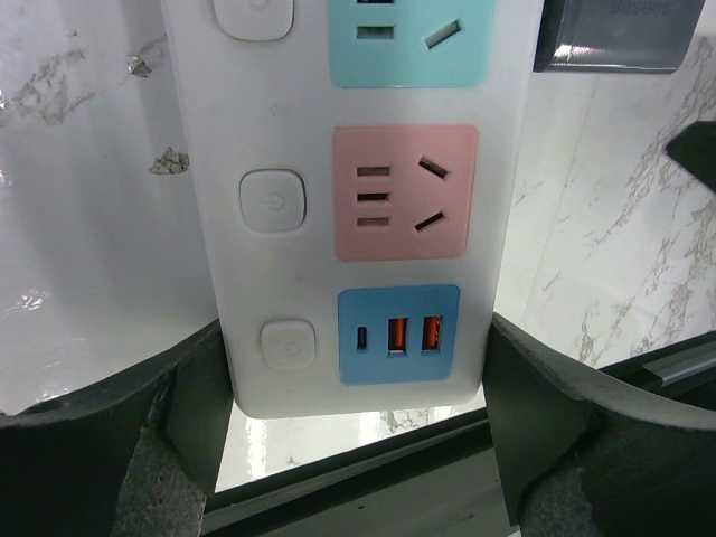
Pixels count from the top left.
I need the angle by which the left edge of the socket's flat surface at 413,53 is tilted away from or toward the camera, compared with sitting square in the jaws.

toward by 7°

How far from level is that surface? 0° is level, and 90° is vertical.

21°

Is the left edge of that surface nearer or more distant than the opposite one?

nearer

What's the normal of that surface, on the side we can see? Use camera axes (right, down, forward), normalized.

x=0.10, y=0.46, z=-0.88

